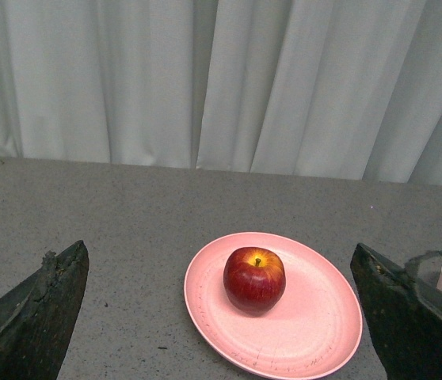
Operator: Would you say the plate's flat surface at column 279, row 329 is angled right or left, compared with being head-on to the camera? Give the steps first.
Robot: Normal (right, down, forward): x=0.12, y=-0.83, z=-0.55
Result: Right.
